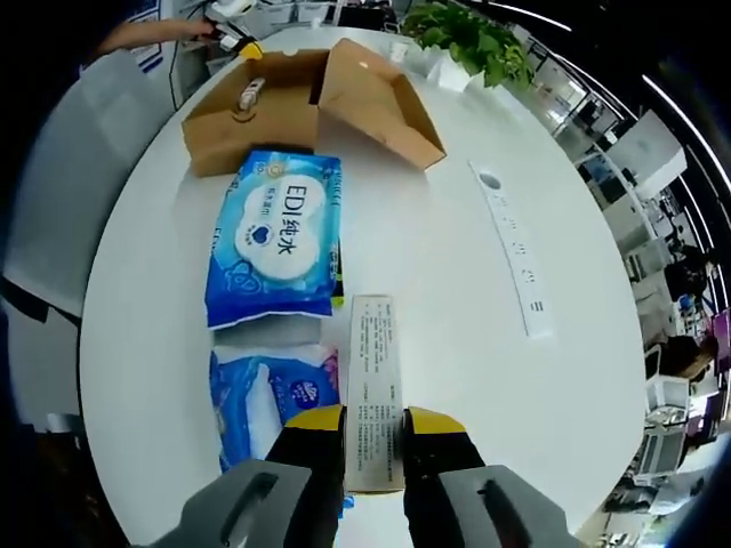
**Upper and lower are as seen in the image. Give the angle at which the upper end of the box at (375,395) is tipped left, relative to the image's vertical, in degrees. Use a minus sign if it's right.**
0

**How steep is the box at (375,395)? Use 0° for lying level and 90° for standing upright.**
21 degrees.

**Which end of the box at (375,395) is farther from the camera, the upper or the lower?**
Upper.

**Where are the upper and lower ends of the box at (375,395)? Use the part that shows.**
(374,296) and (375,492)

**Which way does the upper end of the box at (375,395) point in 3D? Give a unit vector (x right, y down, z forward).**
[0.02, -0.69, 0.72]

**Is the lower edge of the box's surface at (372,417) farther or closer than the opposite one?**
Closer.

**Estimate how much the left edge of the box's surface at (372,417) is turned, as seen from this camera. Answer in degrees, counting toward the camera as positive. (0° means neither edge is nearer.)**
2

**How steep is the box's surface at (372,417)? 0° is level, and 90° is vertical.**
24 degrees.

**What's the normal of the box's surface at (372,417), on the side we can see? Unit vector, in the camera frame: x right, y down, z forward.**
[0.02, -0.72, -0.70]

